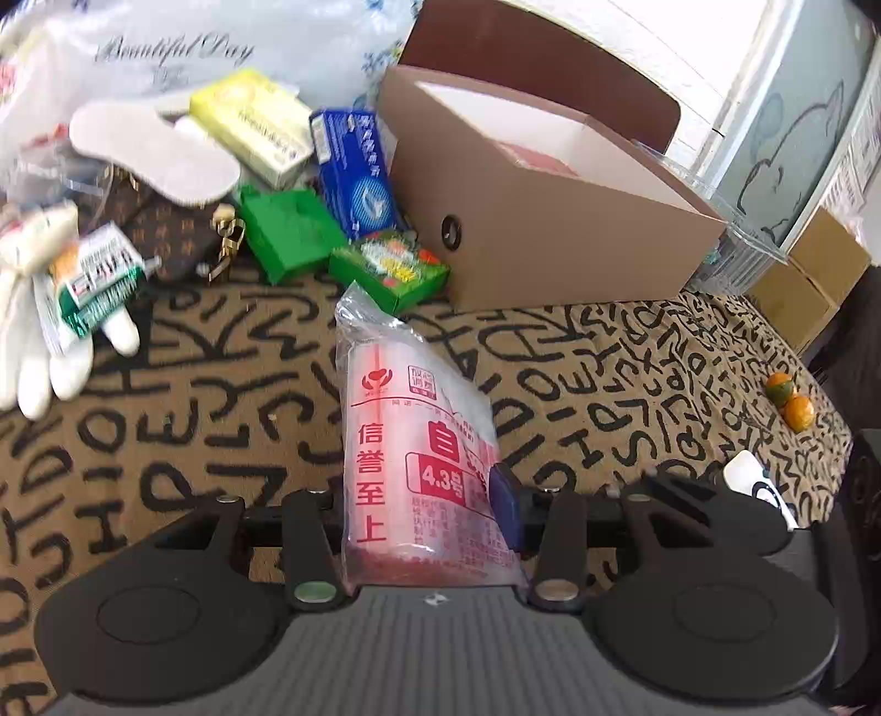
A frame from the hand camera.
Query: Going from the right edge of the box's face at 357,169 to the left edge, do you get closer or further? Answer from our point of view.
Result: closer
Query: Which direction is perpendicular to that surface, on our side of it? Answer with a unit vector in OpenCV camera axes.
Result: [0.79, 0.06, -0.61]
